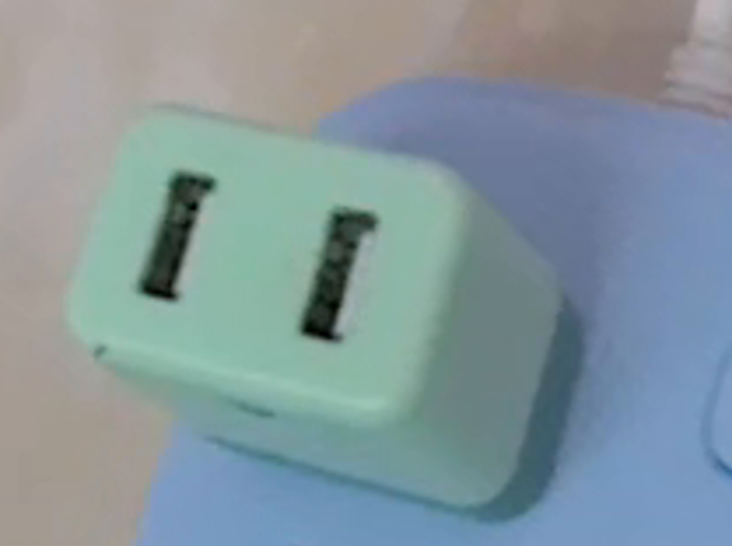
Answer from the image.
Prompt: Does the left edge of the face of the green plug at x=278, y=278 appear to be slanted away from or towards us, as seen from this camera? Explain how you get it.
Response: Normal (right, down, forward): [-0.34, -0.27, -0.90]
Result: away

